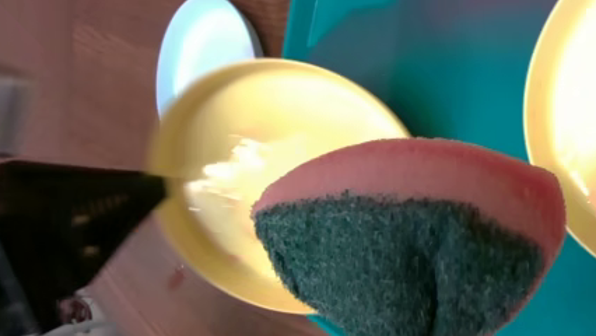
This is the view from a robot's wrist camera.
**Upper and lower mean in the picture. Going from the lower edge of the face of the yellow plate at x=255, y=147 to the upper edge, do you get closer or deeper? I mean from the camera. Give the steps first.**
Normal (right, down, forward): (-0.37, 0.31, -0.88)
Result: closer

